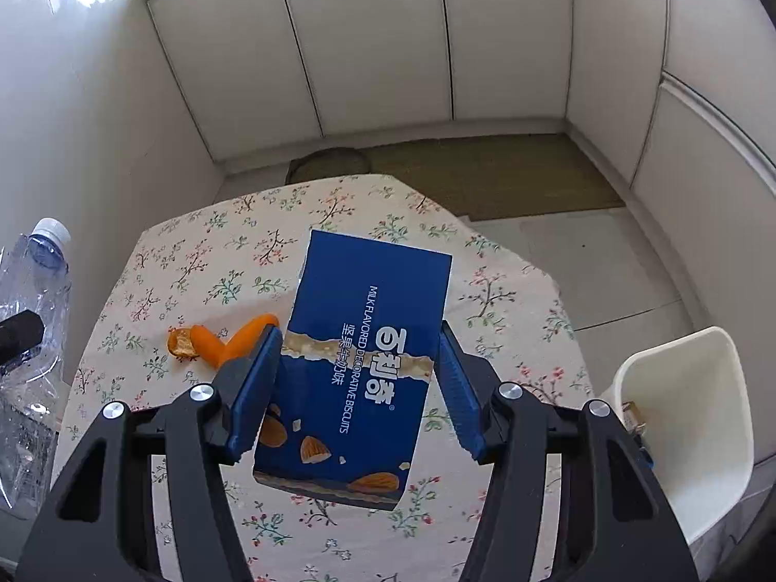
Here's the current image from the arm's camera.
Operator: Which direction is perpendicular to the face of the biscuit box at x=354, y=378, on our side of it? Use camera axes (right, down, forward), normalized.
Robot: x=0.06, y=-0.32, z=-0.95
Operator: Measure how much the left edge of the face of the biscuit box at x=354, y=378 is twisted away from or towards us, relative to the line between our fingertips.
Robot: Away by 2 degrees
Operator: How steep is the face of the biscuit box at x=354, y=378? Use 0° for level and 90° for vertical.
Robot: 19 degrees
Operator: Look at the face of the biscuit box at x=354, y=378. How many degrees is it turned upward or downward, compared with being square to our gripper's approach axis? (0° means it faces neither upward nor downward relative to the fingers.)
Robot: Up by 40 degrees
